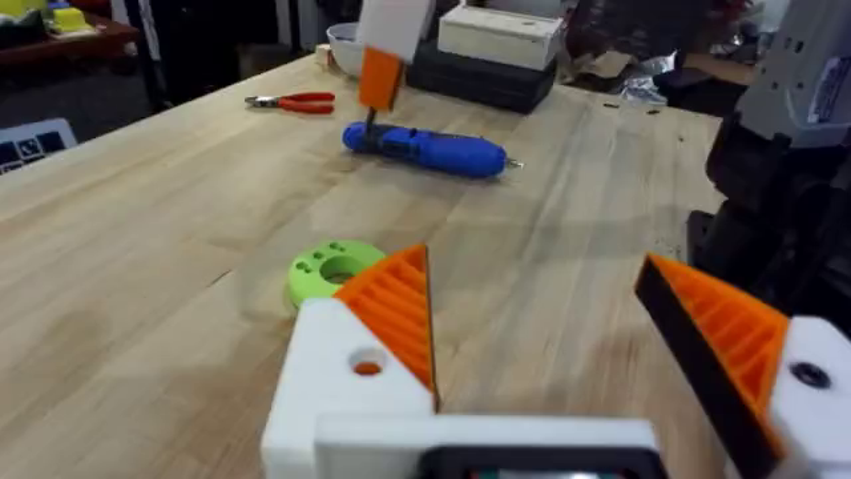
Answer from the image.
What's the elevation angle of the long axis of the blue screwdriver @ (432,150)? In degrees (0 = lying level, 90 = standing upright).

2°

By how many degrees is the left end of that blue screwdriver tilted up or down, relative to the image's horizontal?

11° up

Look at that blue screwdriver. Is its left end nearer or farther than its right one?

Farther

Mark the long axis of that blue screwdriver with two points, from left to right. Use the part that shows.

(343,133) and (521,167)

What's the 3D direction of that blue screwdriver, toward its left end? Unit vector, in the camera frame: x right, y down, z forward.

(-0.95, -0.22, 0.23)

